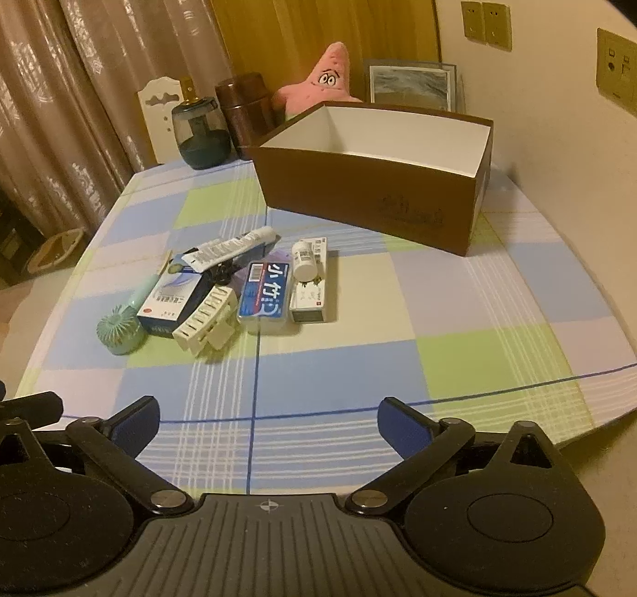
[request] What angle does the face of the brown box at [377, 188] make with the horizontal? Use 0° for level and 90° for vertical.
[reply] 89°
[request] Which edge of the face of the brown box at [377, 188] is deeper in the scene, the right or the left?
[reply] left
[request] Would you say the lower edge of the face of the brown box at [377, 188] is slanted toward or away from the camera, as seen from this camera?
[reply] away
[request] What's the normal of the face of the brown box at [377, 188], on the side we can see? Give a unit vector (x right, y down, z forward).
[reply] x=-0.51, y=0.69, z=-0.51
